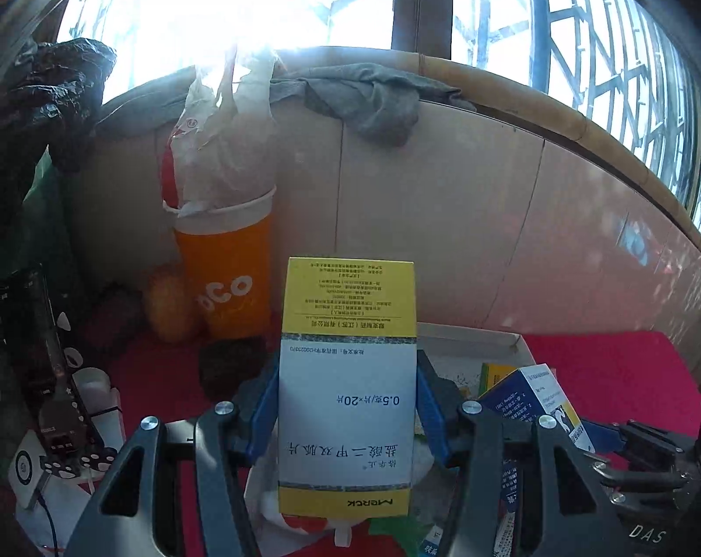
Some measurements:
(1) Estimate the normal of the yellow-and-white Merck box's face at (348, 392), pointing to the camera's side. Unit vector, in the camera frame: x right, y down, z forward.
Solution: x=0.06, y=-0.32, z=-0.95
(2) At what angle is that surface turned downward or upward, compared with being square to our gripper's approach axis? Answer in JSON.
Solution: {"direction": "up", "degrees": 33}
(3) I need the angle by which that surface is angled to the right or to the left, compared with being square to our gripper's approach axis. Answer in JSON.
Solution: {"direction": "right", "degrees": 2}
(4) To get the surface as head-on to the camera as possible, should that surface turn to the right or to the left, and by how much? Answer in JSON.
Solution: {"turn": "left", "degrees": 3}
